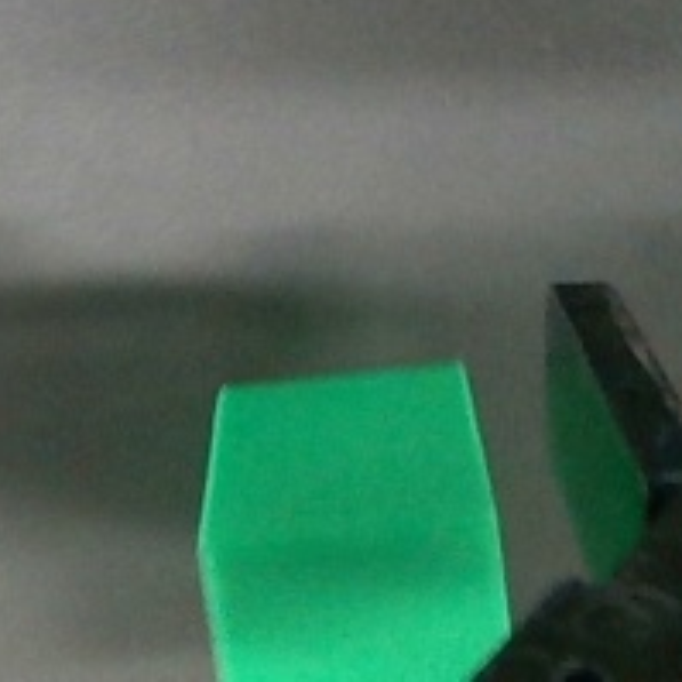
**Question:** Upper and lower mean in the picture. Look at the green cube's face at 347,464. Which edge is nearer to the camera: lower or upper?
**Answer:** The lower edge.

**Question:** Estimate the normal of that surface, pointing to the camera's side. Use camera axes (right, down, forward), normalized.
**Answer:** x=-0.09, y=-0.85, z=-0.51

